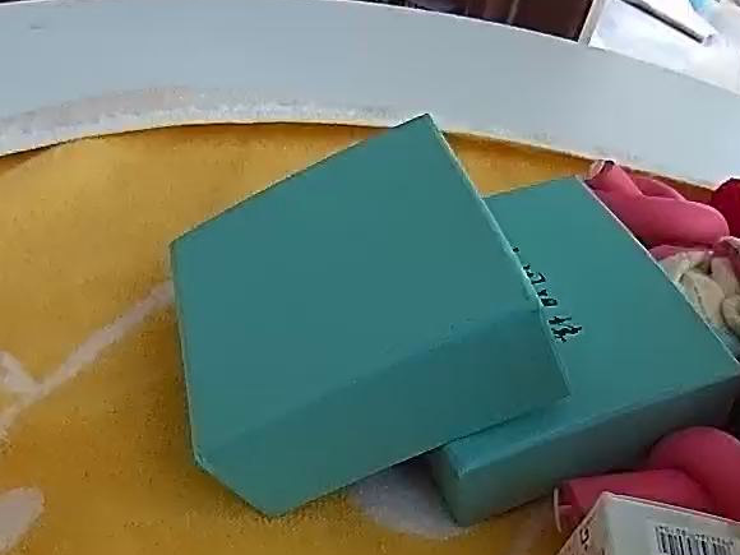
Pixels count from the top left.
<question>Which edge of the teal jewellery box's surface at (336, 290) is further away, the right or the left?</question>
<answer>Left</answer>
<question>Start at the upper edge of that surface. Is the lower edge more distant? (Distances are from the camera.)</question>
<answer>No</answer>
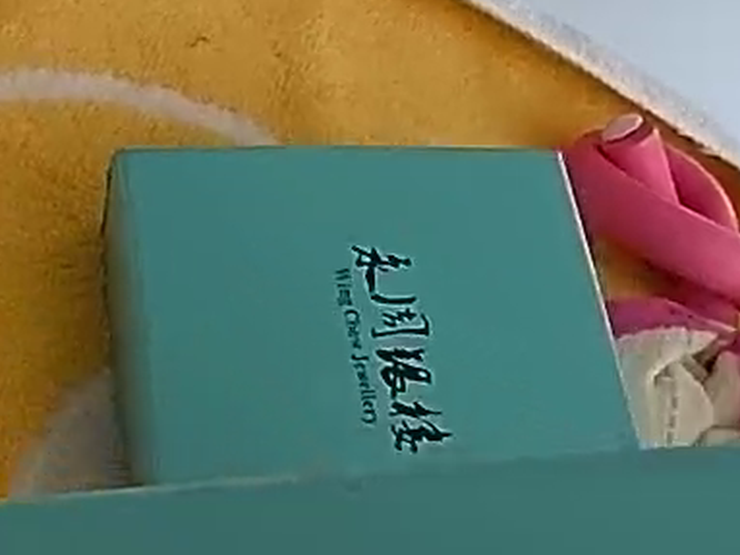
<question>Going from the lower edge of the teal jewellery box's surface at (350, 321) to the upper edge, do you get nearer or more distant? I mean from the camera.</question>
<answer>More distant</answer>
